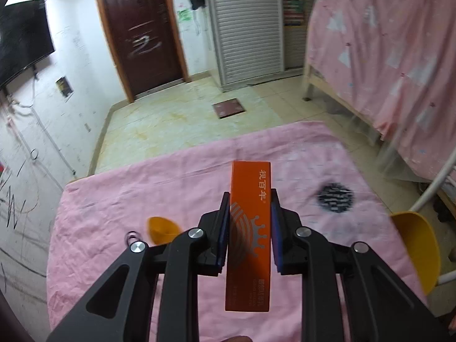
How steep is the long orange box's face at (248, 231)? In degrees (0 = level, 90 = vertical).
13 deg
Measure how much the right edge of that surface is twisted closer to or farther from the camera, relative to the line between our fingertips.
closer to the camera by 1 deg
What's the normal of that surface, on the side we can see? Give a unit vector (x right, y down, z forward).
[-0.10, -0.43, -0.90]
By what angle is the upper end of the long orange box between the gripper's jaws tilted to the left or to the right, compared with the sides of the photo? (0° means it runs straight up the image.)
to the right by 3 deg
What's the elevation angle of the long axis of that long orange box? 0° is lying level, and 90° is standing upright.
12 deg
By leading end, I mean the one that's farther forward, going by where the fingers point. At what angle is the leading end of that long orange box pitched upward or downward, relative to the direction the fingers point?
upward by 43 deg
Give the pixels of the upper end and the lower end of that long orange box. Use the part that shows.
(252, 161) and (245, 311)
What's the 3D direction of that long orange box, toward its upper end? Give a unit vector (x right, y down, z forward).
[0.09, -0.90, 0.42]
